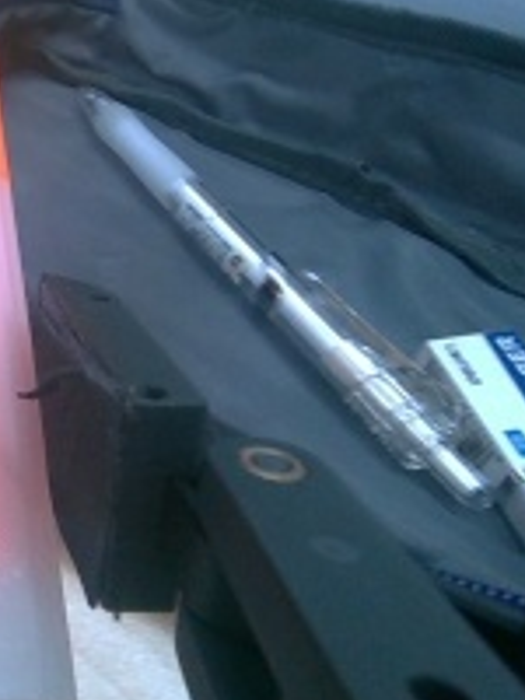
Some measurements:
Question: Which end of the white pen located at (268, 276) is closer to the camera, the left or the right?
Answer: the right end

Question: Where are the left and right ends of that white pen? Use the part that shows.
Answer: (81, 93) and (497, 500)

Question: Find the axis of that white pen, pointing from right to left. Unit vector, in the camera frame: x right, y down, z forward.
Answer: x=-0.61, y=-0.72, z=0.32

